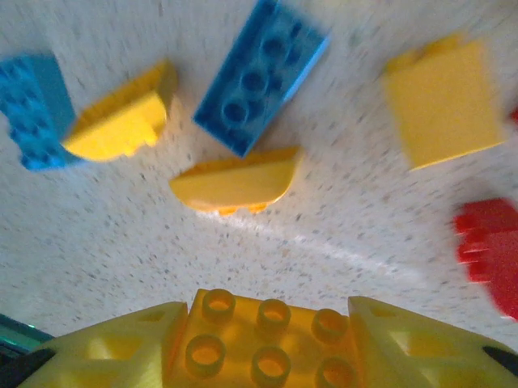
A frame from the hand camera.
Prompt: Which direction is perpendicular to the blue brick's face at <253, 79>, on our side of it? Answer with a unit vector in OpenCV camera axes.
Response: (-0.31, 0.33, -0.89)

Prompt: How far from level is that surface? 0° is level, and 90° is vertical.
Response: 2 degrees

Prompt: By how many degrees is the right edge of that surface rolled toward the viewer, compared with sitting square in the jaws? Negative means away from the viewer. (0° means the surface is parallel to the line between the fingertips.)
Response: 17

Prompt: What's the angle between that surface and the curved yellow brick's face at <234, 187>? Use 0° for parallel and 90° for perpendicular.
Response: 2 degrees

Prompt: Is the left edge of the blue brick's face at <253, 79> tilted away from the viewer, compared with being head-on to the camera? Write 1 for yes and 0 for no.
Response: 1

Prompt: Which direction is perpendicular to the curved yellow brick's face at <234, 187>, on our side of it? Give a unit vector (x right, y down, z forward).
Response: (-0.27, 0.34, -0.90)

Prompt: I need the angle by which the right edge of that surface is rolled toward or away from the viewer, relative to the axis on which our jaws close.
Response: 15 degrees toward

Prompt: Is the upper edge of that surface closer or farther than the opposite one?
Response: closer

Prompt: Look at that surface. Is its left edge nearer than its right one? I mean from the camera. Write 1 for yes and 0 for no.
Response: 0

